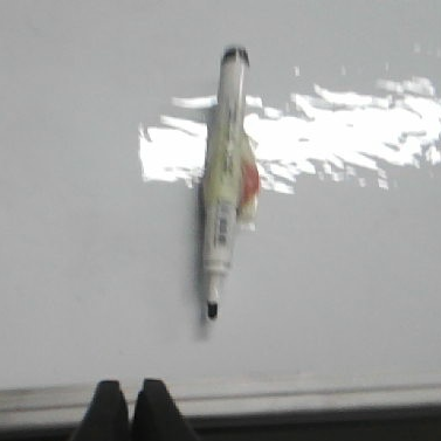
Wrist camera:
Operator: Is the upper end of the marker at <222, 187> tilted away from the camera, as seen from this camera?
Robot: Yes.
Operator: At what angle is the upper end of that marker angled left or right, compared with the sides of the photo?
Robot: Right by 5 degrees.
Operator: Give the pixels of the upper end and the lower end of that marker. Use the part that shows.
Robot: <234, 47> and <211, 318>
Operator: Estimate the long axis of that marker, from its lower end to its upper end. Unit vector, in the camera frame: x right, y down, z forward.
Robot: (0.07, -0.96, 0.28)
